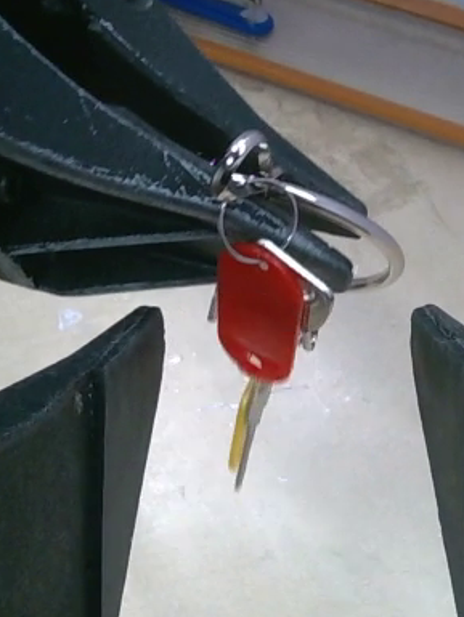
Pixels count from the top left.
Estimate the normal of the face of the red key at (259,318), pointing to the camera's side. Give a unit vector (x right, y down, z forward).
(-0.44, 0.63, -0.64)

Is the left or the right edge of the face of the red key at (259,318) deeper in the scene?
the left edge

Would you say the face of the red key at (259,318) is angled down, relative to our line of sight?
yep

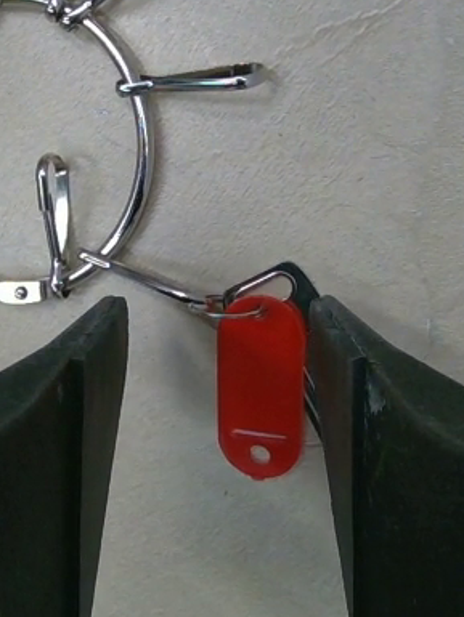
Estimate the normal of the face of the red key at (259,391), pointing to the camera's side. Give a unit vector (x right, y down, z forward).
(-0.23, 0.28, -0.93)

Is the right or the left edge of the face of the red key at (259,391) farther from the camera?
the left edge

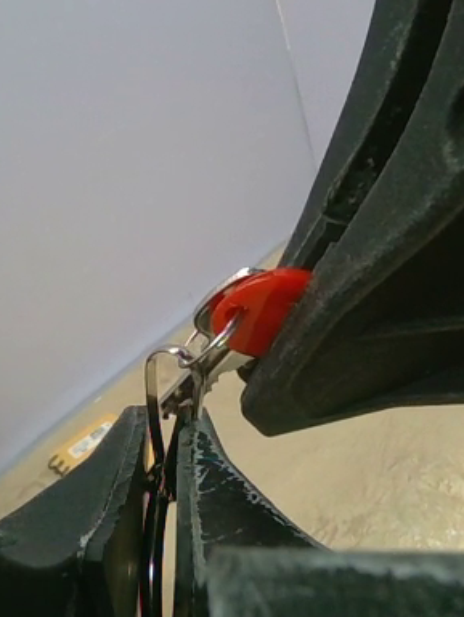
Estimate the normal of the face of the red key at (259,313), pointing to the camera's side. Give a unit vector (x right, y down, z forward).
(0.11, 0.69, -0.72)

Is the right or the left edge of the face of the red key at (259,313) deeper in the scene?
the right edge

